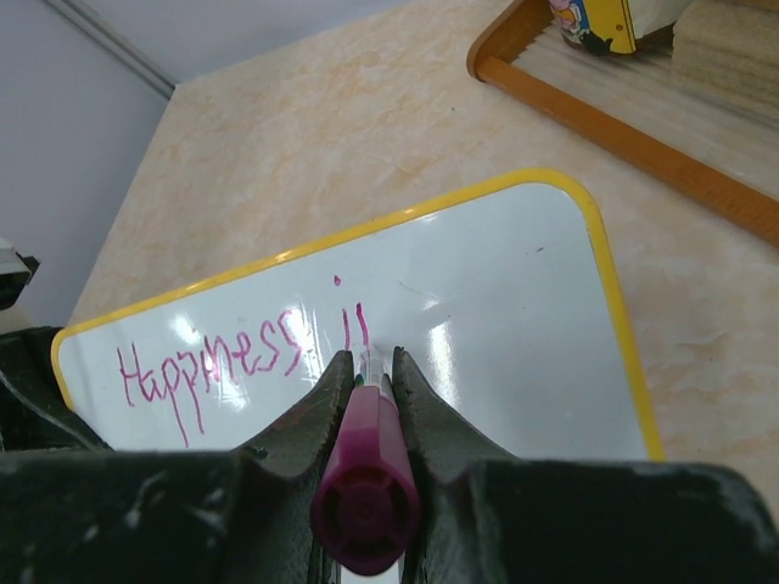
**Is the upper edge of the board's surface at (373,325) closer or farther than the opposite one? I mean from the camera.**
Closer.

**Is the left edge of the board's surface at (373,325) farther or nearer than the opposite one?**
Farther.

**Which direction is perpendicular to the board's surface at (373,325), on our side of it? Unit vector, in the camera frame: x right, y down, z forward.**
x=-0.41, y=0.20, z=-0.89

